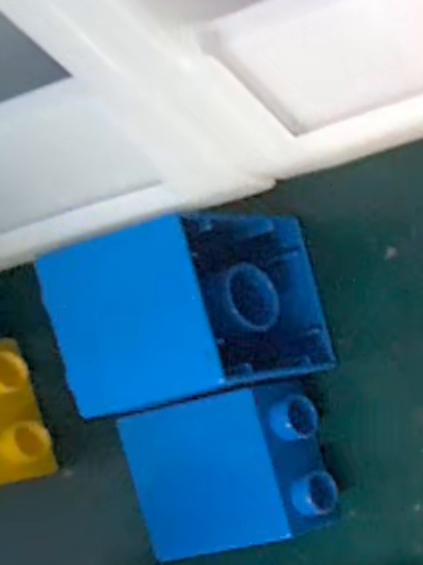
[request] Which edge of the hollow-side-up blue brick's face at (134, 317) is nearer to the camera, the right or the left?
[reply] right
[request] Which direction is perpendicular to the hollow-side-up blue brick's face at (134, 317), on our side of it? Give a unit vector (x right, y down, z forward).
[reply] [-0.72, 0.06, -0.70]
